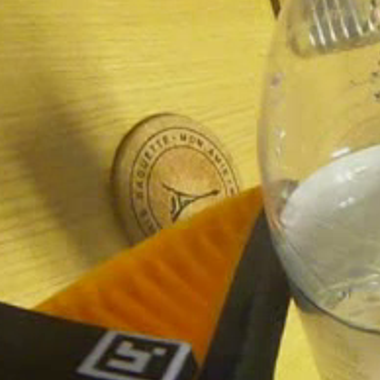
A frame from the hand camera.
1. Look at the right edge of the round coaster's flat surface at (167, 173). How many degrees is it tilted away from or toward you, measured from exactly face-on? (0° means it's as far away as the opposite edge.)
44° away from me
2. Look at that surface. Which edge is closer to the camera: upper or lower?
the lower edge
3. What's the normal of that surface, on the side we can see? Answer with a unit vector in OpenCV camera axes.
(0.68, -0.29, -0.68)
